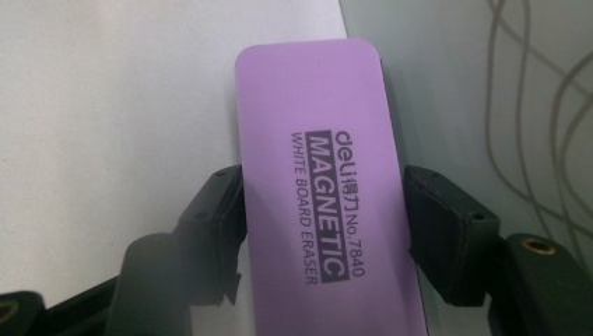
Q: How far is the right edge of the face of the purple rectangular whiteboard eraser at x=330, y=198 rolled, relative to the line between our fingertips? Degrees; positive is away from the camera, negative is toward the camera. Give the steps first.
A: Normal (right, down, forward): (0.02, -0.18, -0.98)
Line between the fingertips: (1.00, 0.01, 0.01)
Result: 1
